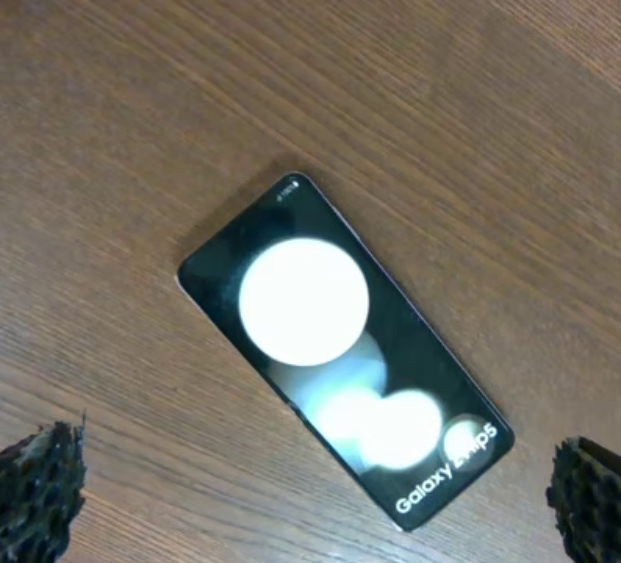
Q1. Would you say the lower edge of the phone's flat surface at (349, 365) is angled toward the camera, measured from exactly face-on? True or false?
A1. false

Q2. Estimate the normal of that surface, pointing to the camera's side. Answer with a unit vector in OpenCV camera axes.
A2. x=0.07, y=0.08, z=-0.99

